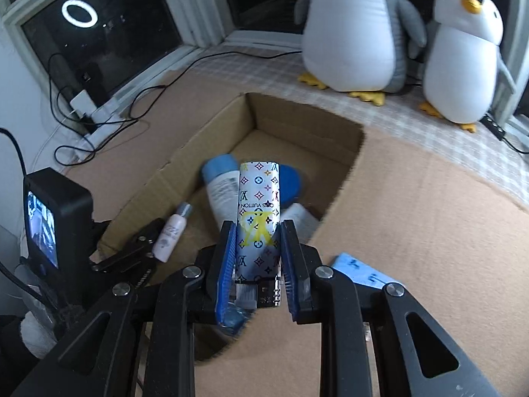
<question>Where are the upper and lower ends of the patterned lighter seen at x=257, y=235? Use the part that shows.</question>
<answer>x=259, y=161 and x=255, y=309</answer>
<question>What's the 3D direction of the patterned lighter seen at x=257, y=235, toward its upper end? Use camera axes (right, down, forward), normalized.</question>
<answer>(0.02, -0.96, 0.27)</answer>
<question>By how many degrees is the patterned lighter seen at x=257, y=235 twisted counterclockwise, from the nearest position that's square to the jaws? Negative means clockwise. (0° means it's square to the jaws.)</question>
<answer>-2</answer>
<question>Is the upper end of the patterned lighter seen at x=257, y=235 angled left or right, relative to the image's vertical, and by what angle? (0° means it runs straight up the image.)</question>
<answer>2° right</answer>
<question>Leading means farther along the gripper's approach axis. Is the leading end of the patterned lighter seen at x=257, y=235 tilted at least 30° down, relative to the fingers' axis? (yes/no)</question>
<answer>No</answer>
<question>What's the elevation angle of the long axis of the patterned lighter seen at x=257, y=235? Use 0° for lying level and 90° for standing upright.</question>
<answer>14°</answer>
